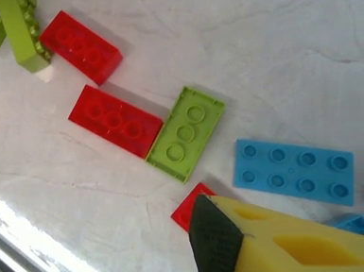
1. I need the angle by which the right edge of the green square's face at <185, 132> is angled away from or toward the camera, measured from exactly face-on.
4 degrees toward
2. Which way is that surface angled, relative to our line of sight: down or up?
Up
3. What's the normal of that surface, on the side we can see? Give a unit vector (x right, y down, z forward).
x=-0.08, y=-0.14, z=-0.99
